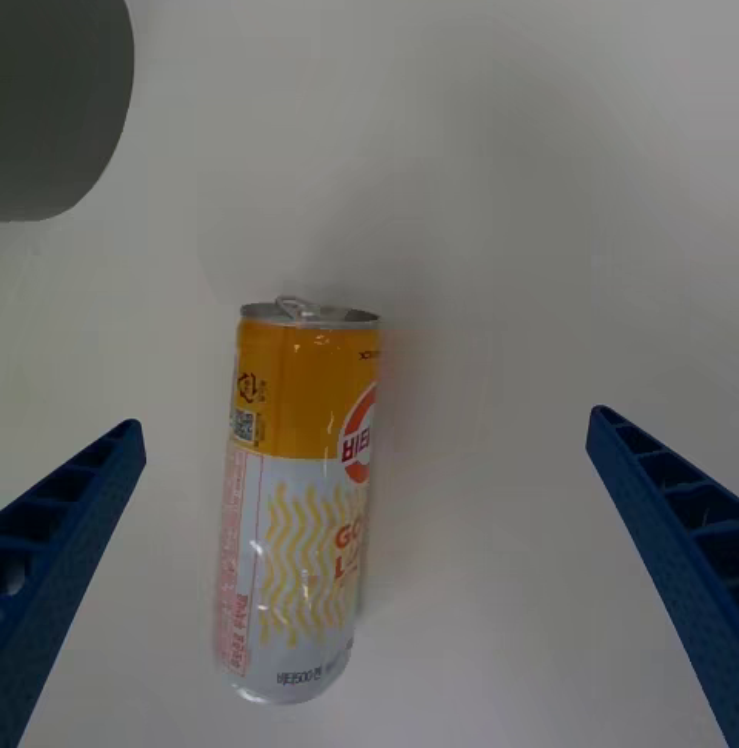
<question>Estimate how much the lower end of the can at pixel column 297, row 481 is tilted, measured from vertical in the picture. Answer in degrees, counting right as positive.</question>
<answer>-5</answer>
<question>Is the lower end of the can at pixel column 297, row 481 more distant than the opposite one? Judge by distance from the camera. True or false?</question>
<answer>true</answer>
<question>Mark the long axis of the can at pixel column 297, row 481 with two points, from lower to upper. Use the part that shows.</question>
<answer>column 278, row 703 and column 313, row 299</answer>
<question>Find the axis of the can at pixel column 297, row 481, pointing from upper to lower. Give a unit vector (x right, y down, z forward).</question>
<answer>[-0.09, 0.97, 0.21]</answer>
